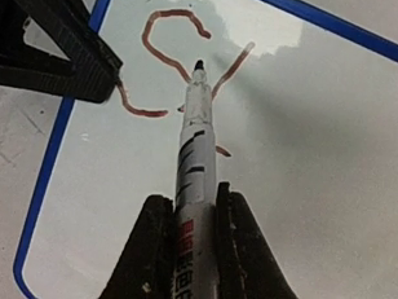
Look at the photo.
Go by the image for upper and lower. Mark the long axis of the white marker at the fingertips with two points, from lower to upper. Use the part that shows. 194,298 and 199,61
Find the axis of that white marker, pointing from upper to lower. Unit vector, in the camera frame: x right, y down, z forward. [-0.01, 0.65, -0.76]
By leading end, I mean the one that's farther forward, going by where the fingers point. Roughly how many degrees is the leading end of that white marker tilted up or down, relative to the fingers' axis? Down by 6°
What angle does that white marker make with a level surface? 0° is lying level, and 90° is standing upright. 22°
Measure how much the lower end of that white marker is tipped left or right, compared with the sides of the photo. Left by 1°
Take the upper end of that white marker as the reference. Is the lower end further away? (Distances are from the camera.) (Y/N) N
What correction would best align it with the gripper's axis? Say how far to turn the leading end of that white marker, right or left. Turn it left by 2°
